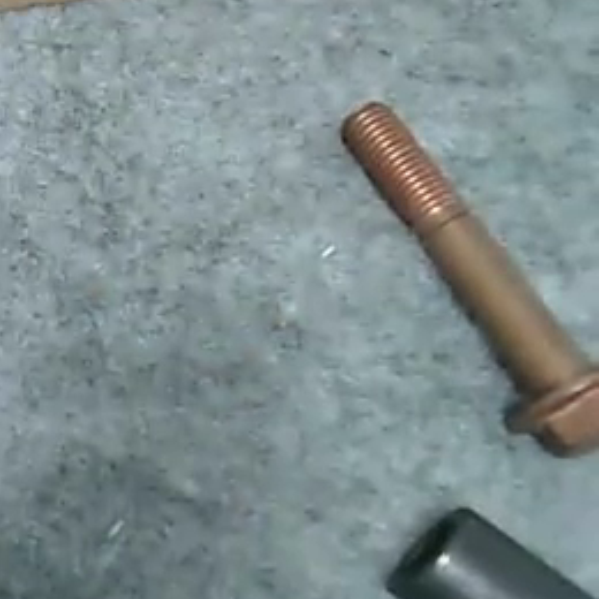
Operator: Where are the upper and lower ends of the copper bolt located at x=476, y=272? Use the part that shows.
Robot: x=360, y=108 and x=598, y=447
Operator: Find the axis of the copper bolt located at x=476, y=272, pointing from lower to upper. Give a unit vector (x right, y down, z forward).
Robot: [-0.47, -0.81, 0.35]
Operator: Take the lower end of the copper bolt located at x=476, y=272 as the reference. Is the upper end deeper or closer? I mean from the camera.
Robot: Deeper
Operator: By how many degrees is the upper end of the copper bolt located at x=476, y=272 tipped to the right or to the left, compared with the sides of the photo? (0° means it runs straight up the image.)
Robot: 35 degrees left
